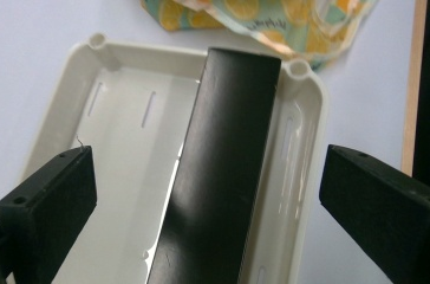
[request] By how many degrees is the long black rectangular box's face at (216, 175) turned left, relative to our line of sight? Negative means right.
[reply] 2
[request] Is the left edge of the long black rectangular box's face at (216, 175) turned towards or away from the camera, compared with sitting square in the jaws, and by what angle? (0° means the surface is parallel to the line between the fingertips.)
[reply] 10° away
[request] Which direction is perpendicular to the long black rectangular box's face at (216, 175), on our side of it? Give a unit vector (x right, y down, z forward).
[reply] [-0.03, -0.24, -0.97]
